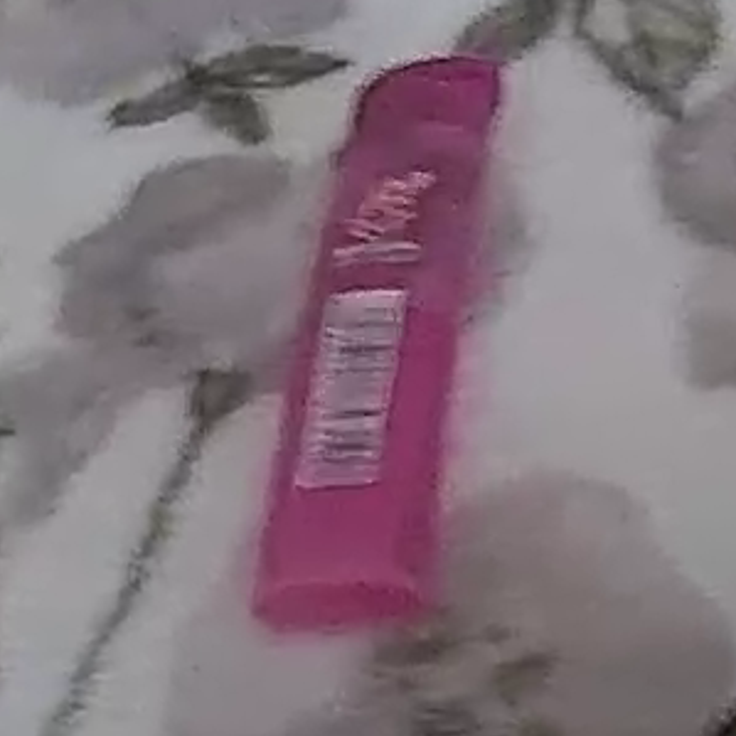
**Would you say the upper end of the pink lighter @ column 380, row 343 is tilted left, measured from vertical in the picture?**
no

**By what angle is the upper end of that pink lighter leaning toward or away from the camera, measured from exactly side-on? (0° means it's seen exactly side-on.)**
away from the camera by 39°

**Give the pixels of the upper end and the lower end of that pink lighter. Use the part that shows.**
column 441, row 50 and column 337, row 639

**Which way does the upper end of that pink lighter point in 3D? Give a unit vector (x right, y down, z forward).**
(0.12, -0.80, 0.59)

